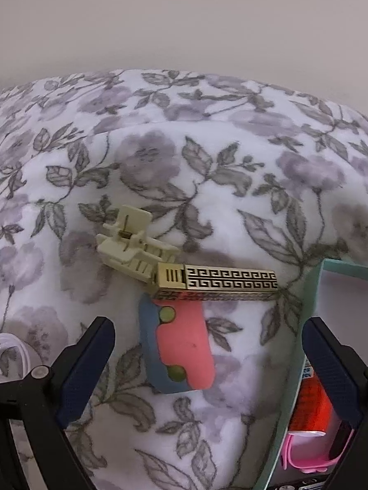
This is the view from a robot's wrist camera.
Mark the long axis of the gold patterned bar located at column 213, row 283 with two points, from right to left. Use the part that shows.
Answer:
column 277, row 286 and column 148, row 279
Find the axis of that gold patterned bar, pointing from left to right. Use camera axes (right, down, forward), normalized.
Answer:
[0.94, 0.11, 0.33]
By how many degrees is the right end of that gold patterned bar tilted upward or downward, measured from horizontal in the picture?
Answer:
3 deg down
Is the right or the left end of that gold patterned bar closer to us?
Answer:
left
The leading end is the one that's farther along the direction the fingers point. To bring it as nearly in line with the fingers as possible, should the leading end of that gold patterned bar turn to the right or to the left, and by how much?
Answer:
turn it 68 deg left
